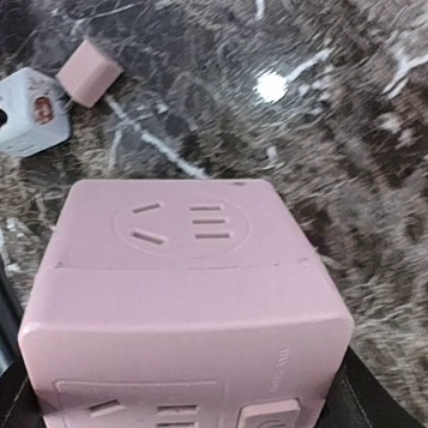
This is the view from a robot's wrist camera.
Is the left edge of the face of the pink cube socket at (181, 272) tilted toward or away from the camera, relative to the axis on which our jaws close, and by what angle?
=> 3 degrees toward the camera
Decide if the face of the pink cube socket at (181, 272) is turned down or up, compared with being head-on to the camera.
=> up
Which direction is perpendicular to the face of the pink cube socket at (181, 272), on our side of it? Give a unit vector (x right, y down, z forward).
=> (0.07, -0.87, -0.49)
